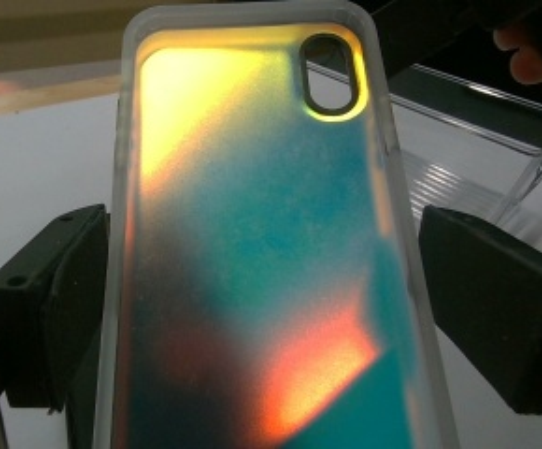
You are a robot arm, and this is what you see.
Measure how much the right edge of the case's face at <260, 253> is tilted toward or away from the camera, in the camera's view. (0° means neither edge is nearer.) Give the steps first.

Normal (right, down, forward): [0.07, -0.27, -0.96]
Result: 3° away

